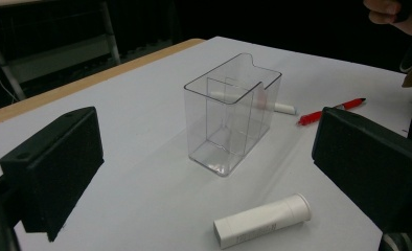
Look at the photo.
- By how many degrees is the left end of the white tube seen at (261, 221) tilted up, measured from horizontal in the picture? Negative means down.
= -19
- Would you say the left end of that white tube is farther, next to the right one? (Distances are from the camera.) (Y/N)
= N
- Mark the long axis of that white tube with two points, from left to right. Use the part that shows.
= (216, 236) and (308, 205)
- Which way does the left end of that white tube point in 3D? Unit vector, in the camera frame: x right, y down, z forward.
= x=-0.94, y=0.24, z=-0.23
